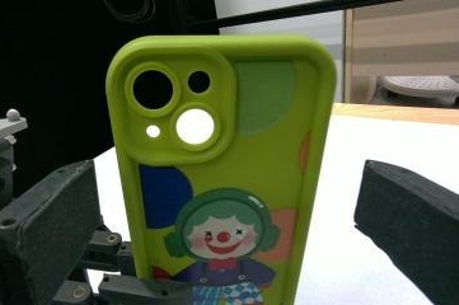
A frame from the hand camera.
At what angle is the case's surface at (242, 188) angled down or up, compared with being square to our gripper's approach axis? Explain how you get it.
Normal (right, down, forward): (0.13, 0.42, -0.90)
Fingers: (-0.10, -0.31, 0.95)
Result: 7 deg down
